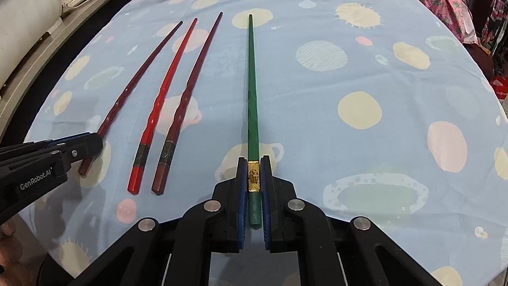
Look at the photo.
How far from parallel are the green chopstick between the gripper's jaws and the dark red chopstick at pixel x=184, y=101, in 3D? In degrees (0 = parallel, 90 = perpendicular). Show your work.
Ends: upper x=250, y=14; lower x=255, y=229
Axis, lower to upper (right, down, forward): (-0.02, -0.84, 0.55)
Other ends: upper x=221, y=12; lower x=156, y=194
Other axis, lower to upper: (0.08, -0.87, 0.49)
Result: 7°
